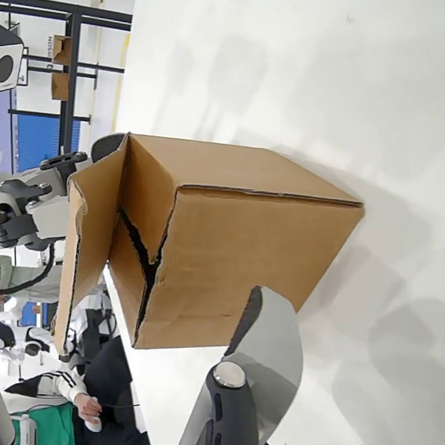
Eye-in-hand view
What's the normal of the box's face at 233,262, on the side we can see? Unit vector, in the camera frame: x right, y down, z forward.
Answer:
[0.38, 0.49, -0.79]
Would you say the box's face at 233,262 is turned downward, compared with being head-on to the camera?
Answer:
Yes
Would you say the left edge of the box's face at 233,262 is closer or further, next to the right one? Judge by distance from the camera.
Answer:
Closer
